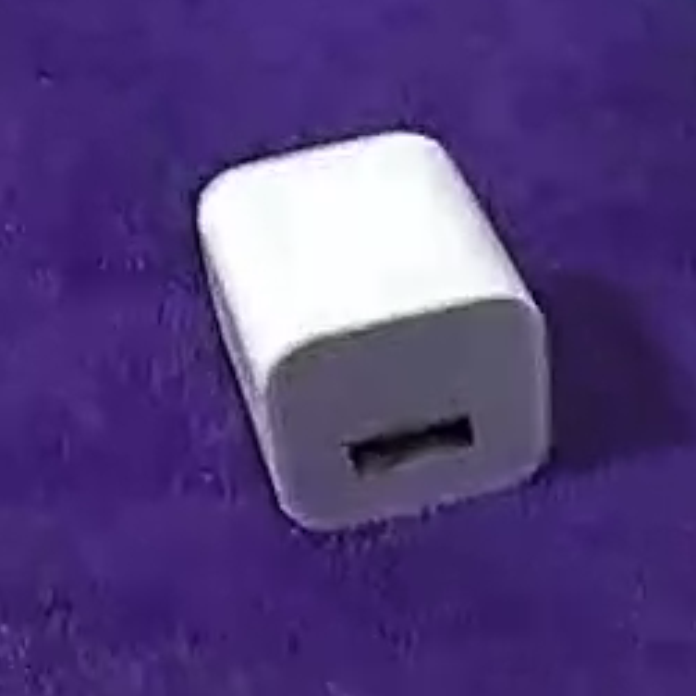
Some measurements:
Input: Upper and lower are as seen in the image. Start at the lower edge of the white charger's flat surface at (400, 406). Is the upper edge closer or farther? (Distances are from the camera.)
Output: closer
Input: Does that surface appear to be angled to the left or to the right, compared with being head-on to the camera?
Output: right
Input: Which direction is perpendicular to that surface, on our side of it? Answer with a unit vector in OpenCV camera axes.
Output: x=0.25, y=0.60, z=-0.76
